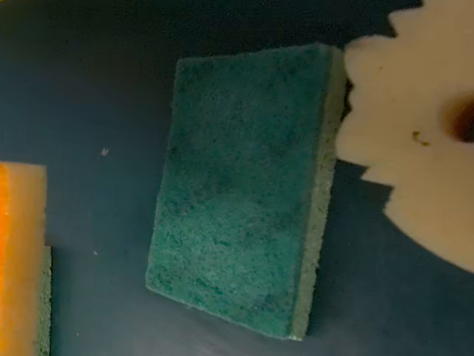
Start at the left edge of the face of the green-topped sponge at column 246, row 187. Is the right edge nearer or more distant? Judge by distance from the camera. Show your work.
Normal (right, down, forward): x=-0.47, y=-0.13, z=-0.87
Result: Nearer
